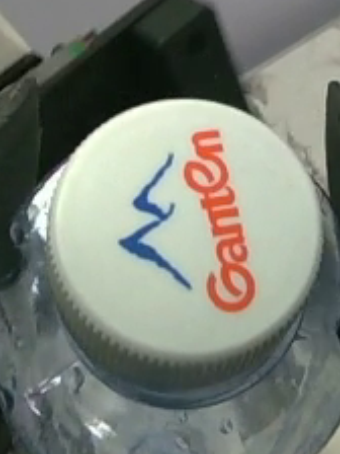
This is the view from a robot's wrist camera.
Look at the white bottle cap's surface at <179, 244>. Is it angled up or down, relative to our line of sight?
up
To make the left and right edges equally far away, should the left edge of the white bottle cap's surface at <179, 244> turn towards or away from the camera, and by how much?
turn it away from the camera by 1 deg
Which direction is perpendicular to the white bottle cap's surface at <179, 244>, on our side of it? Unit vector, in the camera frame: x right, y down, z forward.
(0.00, -0.36, -0.93)
